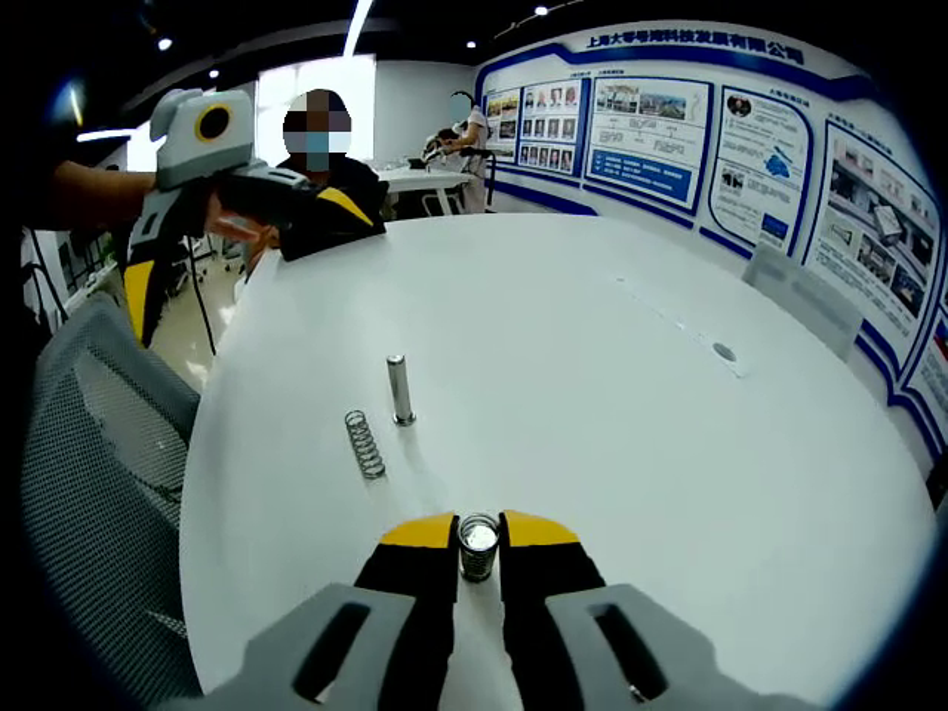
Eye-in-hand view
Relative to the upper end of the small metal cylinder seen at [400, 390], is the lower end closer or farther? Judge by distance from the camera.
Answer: Farther
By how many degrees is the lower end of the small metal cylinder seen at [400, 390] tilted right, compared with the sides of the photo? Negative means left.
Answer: 9
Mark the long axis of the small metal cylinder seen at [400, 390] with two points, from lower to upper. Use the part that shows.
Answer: [406, 425] and [395, 355]
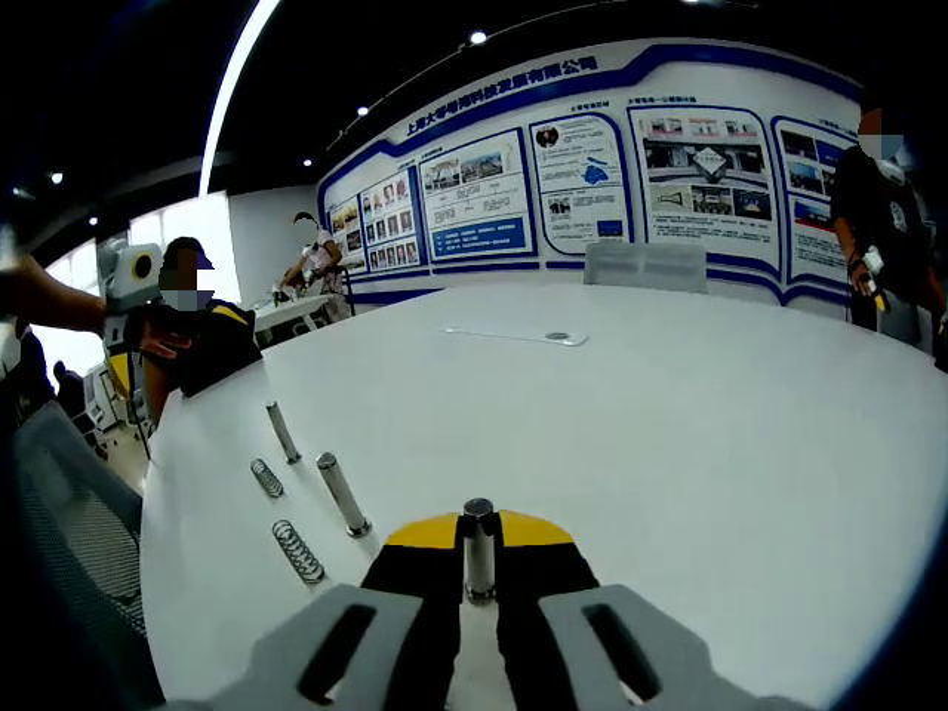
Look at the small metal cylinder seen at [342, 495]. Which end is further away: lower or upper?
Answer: Lower
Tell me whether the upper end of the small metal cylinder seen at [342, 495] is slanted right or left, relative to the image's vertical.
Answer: Left
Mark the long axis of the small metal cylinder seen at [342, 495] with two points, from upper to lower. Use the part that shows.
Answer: [323, 453] and [363, 536]
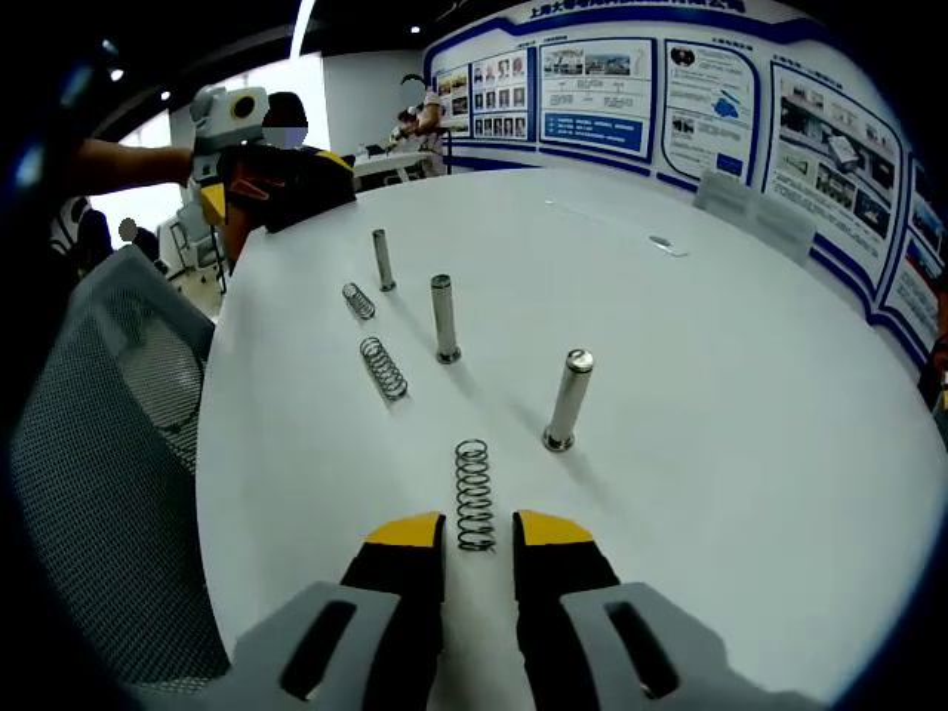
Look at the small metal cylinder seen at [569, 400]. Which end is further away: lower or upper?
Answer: Lower
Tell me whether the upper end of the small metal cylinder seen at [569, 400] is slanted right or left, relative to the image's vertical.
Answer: Right
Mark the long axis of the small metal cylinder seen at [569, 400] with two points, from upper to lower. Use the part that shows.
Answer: [583, 350] and [554, 451]
